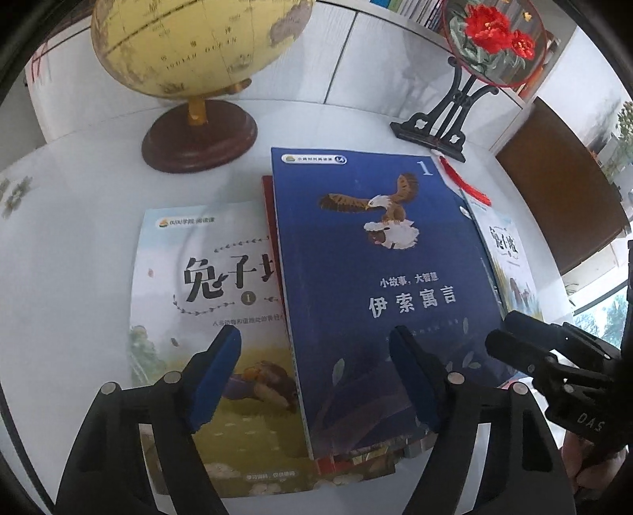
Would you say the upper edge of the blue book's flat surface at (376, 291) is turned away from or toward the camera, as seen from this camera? Away from the camera.
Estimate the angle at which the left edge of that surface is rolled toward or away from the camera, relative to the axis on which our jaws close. 8 deg toward the camera.
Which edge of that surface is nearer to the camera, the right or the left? The left edge.
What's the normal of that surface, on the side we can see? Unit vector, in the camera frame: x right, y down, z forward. [0.16, -0.48, -0.86]
